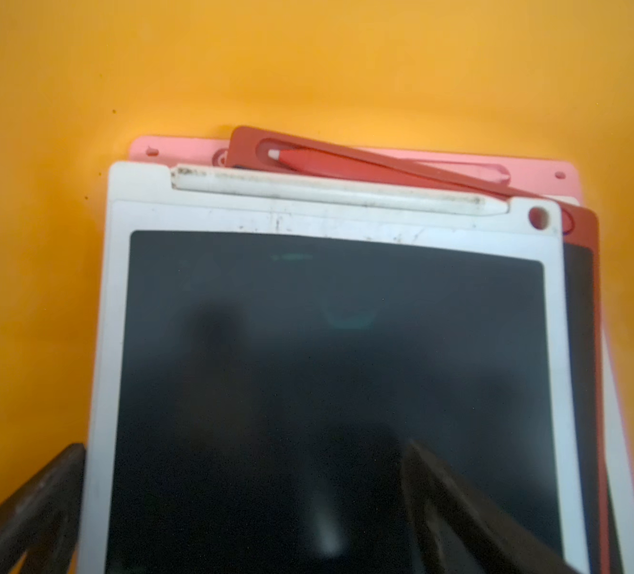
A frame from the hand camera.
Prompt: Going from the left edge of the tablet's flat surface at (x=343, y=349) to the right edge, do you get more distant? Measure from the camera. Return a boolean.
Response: True

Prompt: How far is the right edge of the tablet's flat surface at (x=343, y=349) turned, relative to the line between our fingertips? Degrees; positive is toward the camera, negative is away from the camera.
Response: -4

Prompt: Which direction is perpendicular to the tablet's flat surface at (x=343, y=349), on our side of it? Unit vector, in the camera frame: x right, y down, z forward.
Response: (0.28, -0.06, -0.96)

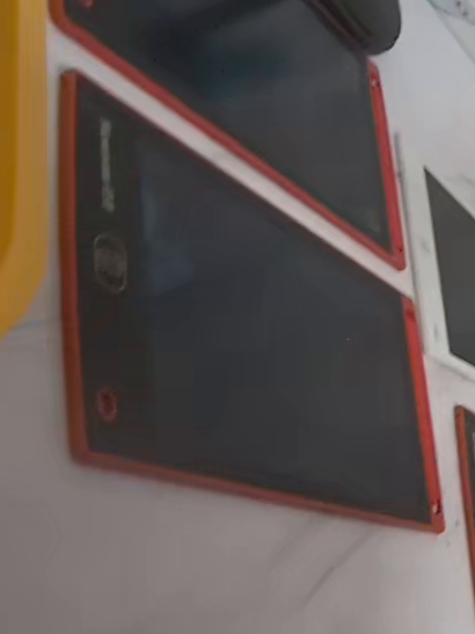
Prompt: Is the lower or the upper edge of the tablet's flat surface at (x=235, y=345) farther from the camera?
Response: Upper

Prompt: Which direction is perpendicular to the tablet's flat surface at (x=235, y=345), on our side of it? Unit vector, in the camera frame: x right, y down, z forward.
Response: (0.73, -0.33, -0.60)

